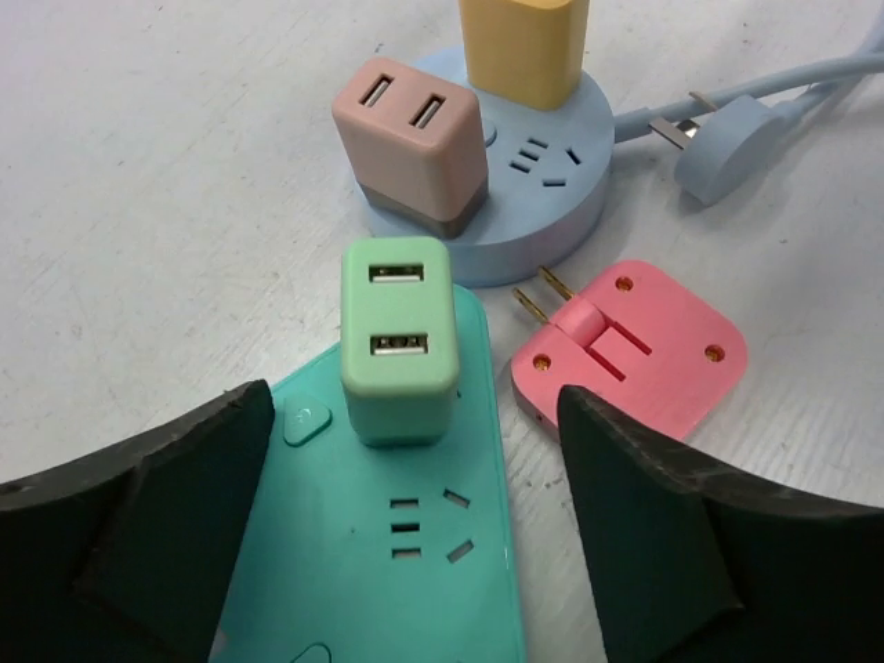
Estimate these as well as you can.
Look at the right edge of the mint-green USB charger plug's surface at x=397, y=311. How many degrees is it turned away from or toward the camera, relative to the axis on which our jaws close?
2° away from the camera

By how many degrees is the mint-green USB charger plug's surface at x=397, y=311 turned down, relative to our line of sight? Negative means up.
-28

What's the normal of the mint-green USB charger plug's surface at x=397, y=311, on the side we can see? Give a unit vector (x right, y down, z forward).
x=0.04, y=-0.44, z=-0.90

